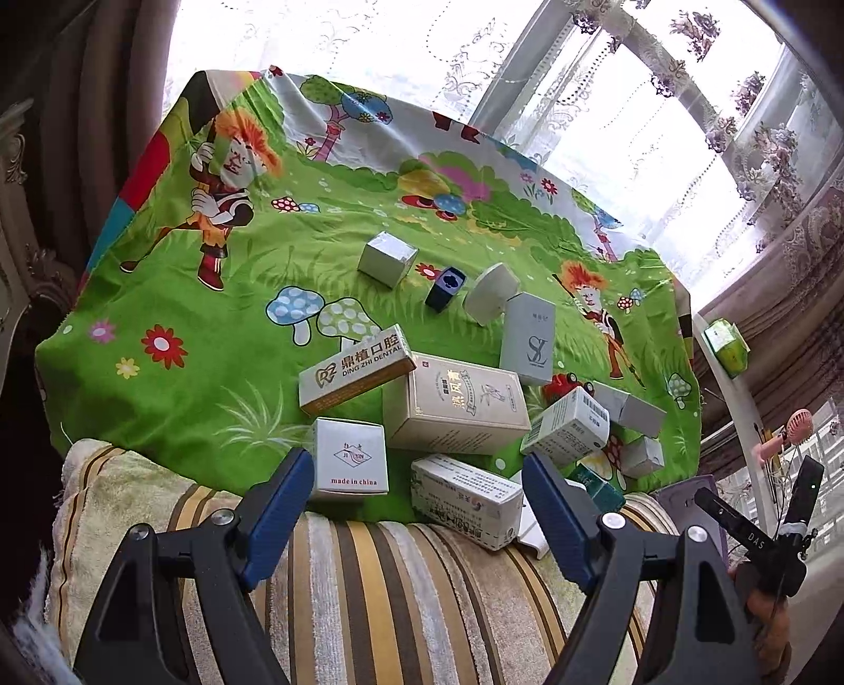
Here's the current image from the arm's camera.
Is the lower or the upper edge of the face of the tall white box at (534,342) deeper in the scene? Upper
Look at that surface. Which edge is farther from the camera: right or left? Right
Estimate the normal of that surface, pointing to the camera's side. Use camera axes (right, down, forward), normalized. x=0.30, y=-0.20, z=-0.93
